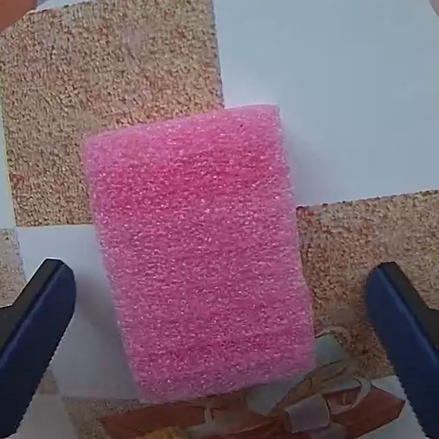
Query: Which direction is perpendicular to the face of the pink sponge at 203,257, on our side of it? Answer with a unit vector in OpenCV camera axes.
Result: [0.04, 0.20, -0.98]
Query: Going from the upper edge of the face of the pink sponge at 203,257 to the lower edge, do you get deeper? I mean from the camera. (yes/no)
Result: yes
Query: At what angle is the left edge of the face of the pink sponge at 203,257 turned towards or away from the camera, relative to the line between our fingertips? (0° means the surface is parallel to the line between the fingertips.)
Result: towards by 2°
